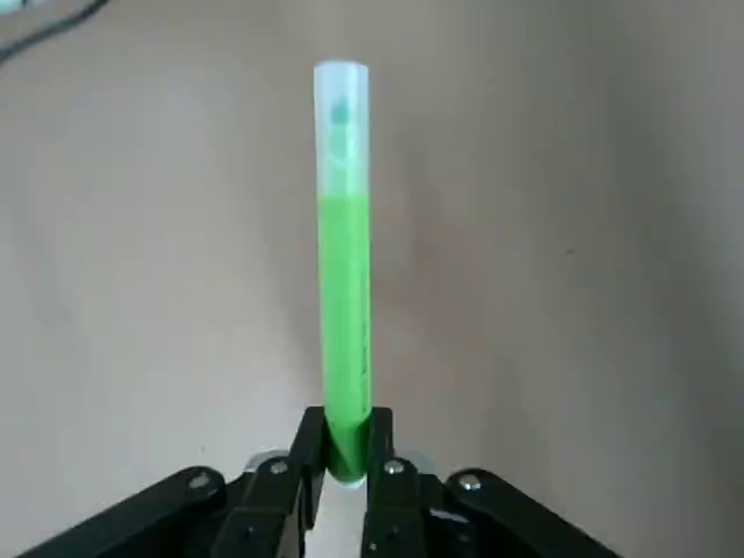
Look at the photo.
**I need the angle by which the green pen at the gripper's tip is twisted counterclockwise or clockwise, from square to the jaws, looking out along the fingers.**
0°

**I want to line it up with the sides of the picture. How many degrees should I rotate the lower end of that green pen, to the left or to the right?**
turn it 1° left

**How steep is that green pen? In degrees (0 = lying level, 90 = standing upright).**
11°

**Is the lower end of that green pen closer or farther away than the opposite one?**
farther away

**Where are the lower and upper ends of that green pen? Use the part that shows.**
(347,484) and (341,61)

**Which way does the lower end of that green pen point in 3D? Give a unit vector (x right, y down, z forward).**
[0.00, 0.99, 0.15]

